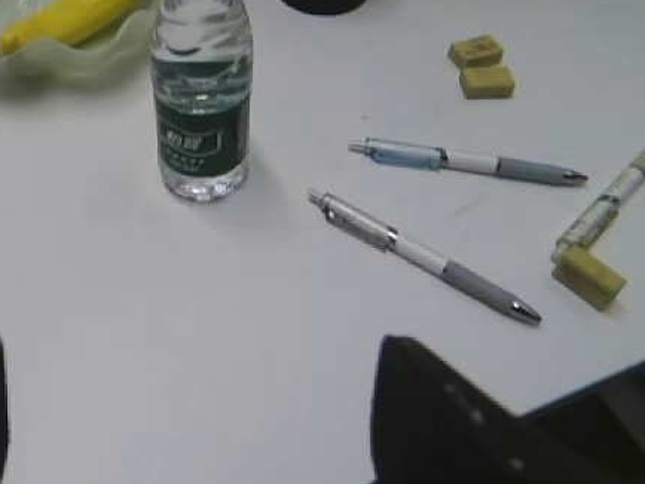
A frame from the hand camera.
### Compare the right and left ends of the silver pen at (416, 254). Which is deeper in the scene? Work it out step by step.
Ends: right (540, 321); left (306, 195)
Axis, left to right (right, down, forward): x=0.84, y=0.48, z=-0.26
Result: the left end

